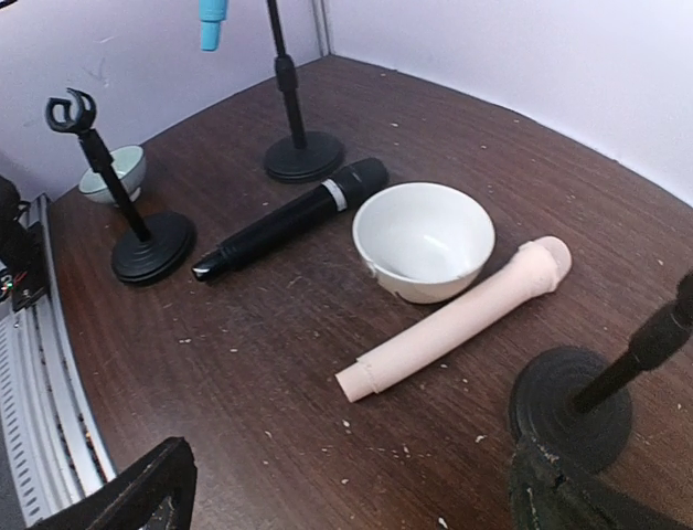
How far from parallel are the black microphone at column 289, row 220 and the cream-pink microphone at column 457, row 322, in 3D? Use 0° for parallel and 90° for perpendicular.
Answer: 5°
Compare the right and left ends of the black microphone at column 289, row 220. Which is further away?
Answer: the right end
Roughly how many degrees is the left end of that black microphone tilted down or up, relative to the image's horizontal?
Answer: down by 30°
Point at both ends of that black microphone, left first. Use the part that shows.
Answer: column 194, row 276 and column 385, row 168
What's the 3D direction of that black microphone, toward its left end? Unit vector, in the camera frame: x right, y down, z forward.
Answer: [-0.83, 0.51, -0.23]
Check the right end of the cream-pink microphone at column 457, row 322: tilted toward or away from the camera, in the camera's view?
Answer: away from the camera
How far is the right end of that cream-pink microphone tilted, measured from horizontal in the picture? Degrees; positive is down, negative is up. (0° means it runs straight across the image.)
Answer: -33
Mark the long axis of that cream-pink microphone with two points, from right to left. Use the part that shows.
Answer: column 566, row 246 and column 343, row 390
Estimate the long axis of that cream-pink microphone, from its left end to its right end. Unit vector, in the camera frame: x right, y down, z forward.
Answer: [0.87, -0.46, 0.17]
